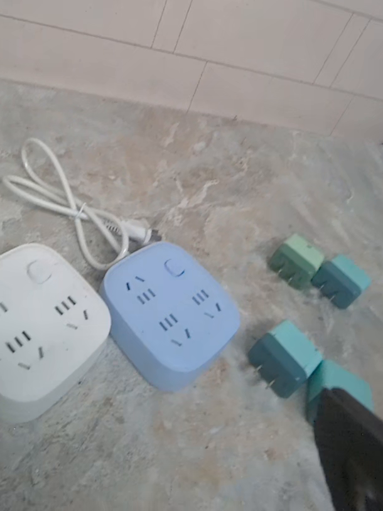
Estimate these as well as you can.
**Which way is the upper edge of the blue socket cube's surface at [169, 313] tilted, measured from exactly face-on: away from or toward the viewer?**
away

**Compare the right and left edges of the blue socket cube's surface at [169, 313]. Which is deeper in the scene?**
right

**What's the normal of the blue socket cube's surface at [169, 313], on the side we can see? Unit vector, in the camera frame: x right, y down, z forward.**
x=0.39, y=-0.65, z=-0.65

